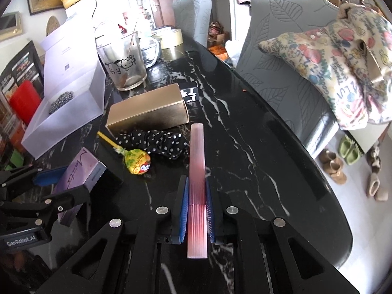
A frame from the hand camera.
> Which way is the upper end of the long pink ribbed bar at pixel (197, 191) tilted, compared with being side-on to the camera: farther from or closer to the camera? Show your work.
Ends: upper (196, 123); lower (197, 258)
Axis, lower to upper (right, down, forward): [0.00, -0.79, 0.62]
Result: Farther
